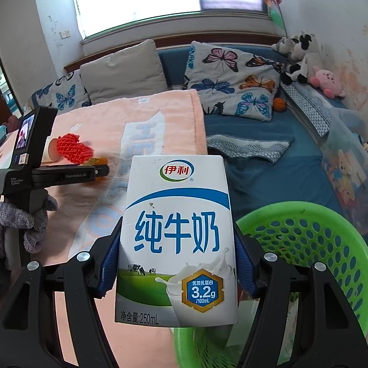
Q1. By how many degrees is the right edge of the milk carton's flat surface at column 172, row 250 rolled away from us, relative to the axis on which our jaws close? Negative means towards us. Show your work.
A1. Normal (right, down, forward): x=0.01, y=-0.52, z=-0.85
Line between the fingertips: x=1.00, y=0.00, z=0.04
Result: -2

